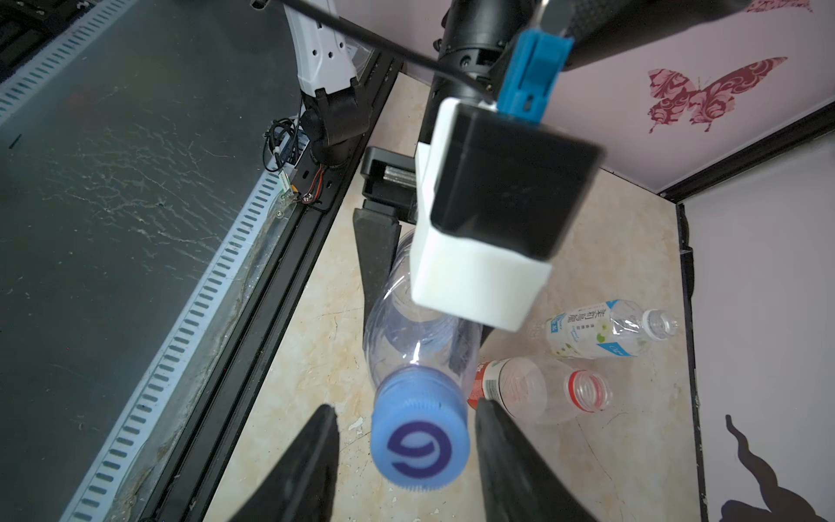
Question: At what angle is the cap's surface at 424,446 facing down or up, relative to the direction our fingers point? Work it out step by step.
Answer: Normal (right, down, forward): (0.00, 0.25, -0.97)
Fingers: (-0.02, -0.47, 0.88)
Result: Up by 14°.

